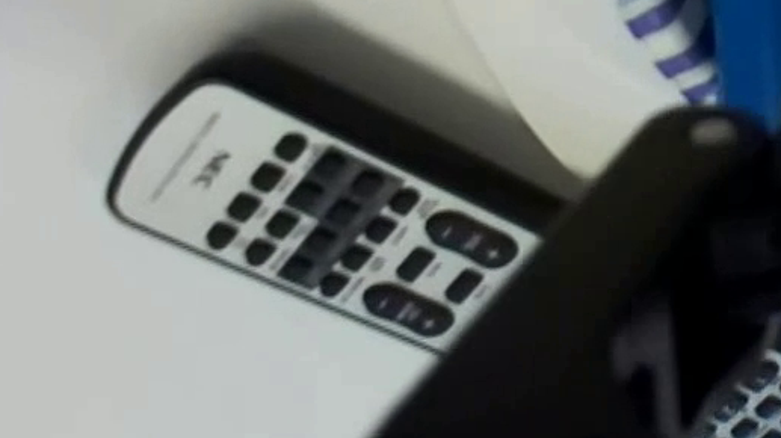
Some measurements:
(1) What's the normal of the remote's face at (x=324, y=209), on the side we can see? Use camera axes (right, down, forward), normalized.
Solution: x=-0.19, y=0.68, z=-0.71
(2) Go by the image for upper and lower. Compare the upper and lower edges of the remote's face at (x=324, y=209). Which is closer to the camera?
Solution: the upper edge
